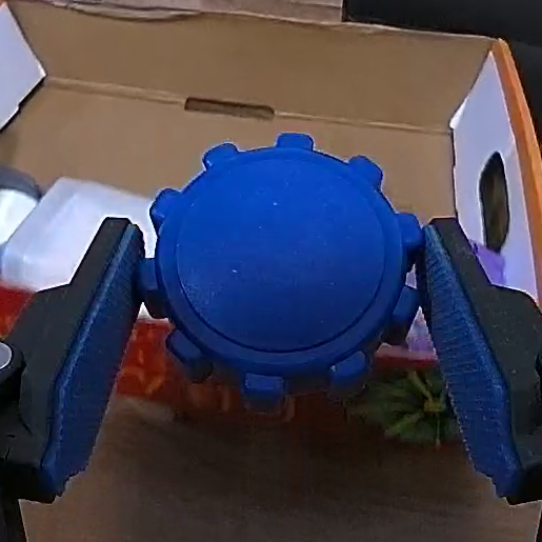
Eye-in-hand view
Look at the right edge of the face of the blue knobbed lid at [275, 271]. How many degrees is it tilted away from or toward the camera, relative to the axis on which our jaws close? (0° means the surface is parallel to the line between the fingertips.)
1° away
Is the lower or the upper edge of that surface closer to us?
lower
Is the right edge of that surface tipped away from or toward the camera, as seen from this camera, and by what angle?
0°
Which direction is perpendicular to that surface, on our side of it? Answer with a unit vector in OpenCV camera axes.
x=0.00, y=-0.30, z=-0.95
